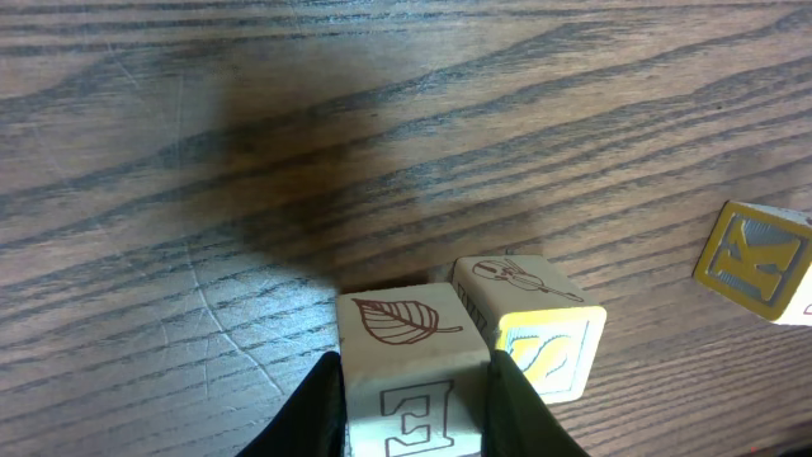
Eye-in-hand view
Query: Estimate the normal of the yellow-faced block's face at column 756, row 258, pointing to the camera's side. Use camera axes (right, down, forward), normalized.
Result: (-0.96, -0.10, -0.25)
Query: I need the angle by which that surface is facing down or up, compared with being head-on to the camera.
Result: up by 4 degrees
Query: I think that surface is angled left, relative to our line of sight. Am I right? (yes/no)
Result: yes
